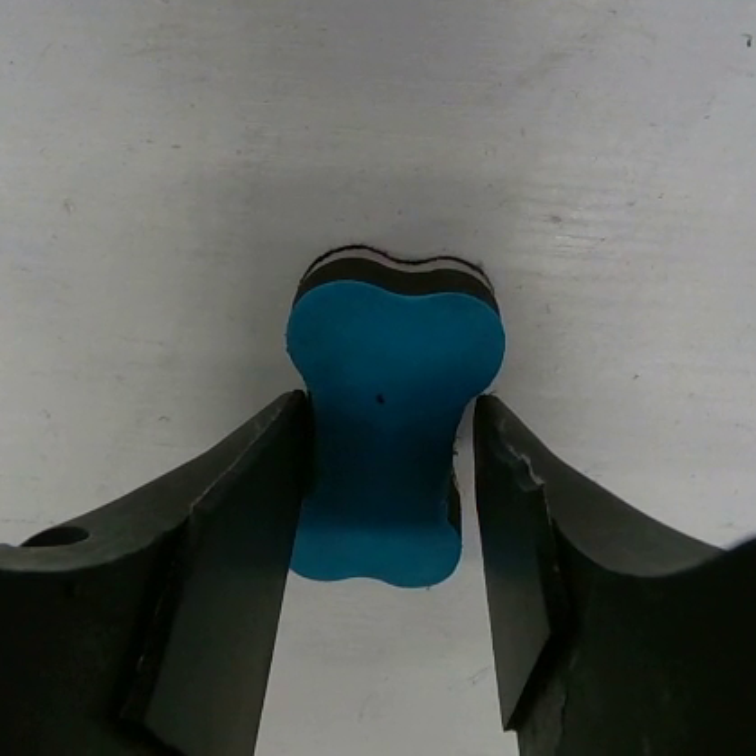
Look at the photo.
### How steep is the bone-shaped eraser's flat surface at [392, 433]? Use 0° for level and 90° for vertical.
1°.

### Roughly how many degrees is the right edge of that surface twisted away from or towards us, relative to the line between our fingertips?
1° away.

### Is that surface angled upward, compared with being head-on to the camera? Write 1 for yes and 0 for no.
0

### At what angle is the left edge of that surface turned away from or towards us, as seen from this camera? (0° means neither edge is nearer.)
1° away.

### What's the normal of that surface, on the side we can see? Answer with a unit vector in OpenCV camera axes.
[-0.03, 0.53, -0.85]

